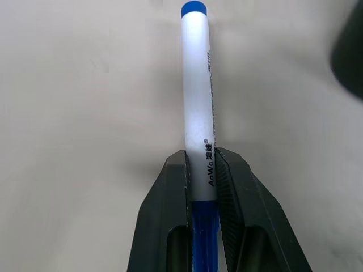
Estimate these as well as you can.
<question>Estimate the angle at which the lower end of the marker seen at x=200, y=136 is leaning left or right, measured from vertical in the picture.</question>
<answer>right by 3 deg</answer>
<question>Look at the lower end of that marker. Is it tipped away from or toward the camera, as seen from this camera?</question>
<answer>toward the camera</answer>
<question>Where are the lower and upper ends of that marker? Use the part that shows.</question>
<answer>x=208, y=271 and x=192, y=1</answer>
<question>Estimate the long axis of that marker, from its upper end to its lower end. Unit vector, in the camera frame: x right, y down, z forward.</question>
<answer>x=0.04, y=0.97, z=-0.26</answer>
